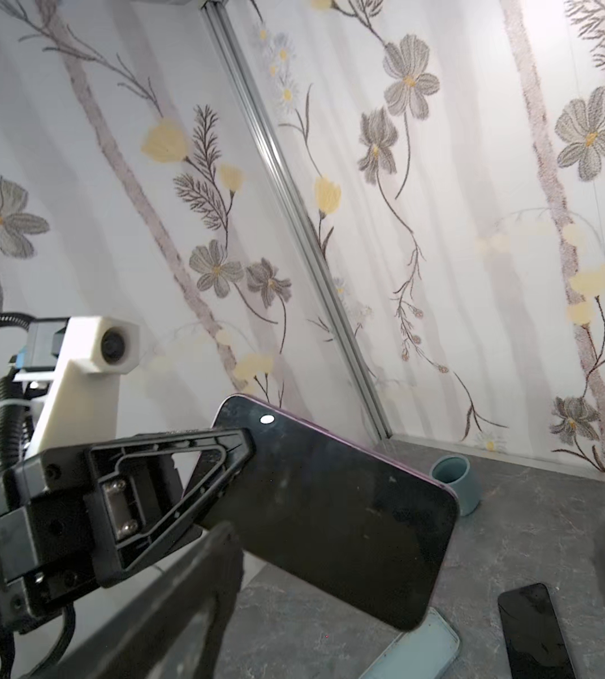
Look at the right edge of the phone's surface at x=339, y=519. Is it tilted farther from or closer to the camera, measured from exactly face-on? closer
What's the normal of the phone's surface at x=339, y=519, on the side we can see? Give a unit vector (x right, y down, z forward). x=-0.36, y=-0.15, z=-0.92
